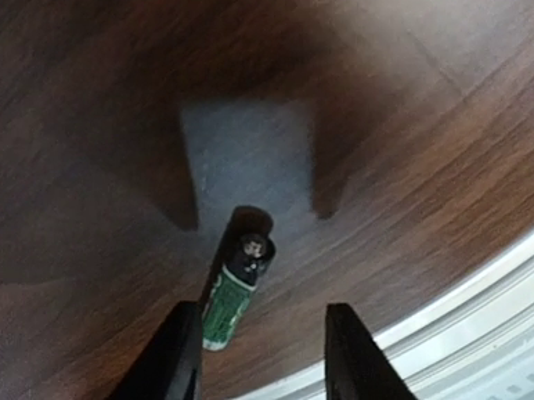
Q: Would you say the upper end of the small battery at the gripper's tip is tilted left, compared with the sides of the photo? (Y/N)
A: N
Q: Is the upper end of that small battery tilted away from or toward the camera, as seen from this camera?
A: toward
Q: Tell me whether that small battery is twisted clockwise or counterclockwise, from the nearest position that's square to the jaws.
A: clockwise
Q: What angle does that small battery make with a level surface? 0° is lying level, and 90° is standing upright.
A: 5°
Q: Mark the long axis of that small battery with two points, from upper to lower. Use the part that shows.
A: column 259, row 233 and column 205, row 348
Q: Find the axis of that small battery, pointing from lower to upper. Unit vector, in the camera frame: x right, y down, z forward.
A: [0.33, -0.77, -0.54]
